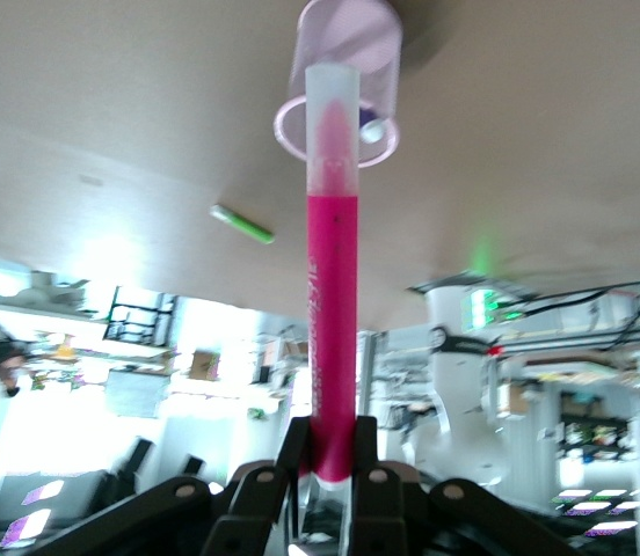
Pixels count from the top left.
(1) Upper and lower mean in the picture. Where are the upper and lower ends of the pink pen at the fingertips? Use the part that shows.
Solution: (333, 63) and (333, 487)
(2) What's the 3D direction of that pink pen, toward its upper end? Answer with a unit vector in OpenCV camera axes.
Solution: [-0.01, -0.96, -0.27]
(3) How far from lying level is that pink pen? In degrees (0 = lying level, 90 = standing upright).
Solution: 57 degrees.
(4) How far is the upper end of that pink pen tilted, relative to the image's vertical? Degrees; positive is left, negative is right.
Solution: 0
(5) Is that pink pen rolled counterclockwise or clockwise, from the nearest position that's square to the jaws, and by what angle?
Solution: Clockwise by 2 degrees.
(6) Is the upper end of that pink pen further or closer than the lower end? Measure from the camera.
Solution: Closer.
